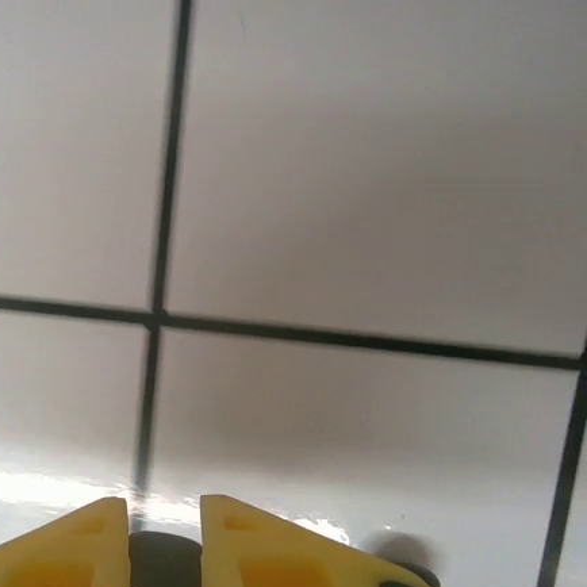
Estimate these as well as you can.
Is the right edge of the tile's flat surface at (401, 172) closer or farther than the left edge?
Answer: Farther.
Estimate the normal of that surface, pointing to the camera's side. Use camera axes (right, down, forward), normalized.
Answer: x=0.13, y=0.05, z=-0.99
